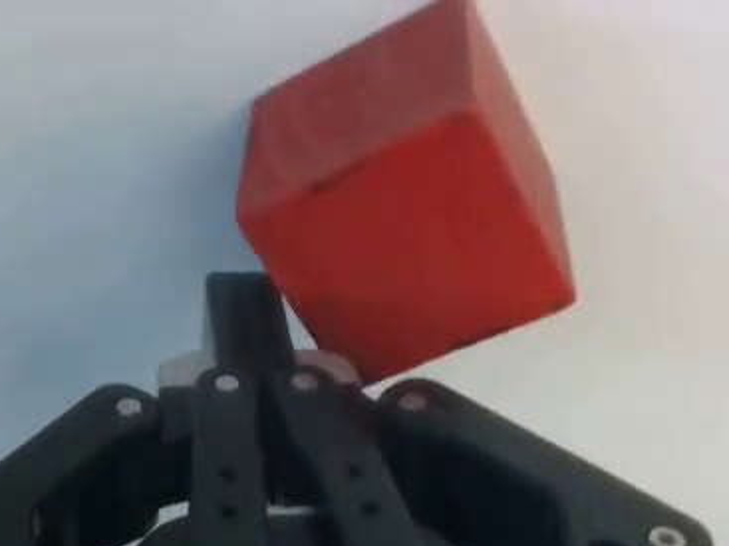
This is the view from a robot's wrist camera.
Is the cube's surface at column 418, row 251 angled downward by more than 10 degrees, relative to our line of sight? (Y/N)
Y
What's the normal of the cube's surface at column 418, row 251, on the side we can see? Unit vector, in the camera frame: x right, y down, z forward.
x=-0.03, y=0.58, z=-0.81
